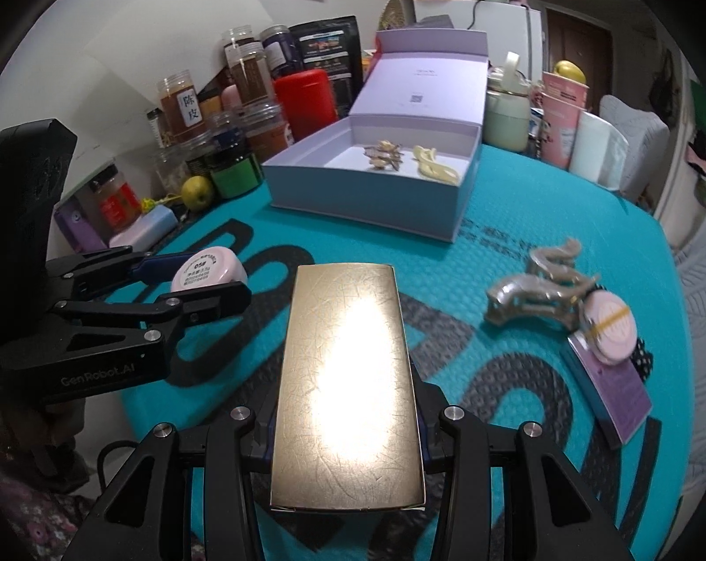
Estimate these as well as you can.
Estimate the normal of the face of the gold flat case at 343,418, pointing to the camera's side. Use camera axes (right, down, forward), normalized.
x=0.01, y=-0.71, z=-0.70
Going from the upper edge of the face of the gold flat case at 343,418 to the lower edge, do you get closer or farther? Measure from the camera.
closer
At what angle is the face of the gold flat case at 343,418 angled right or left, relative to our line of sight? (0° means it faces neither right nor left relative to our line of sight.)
1 degree left
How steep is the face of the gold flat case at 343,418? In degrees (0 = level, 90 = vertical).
8 degrees
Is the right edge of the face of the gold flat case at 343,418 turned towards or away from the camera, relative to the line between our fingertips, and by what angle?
1 degree towards
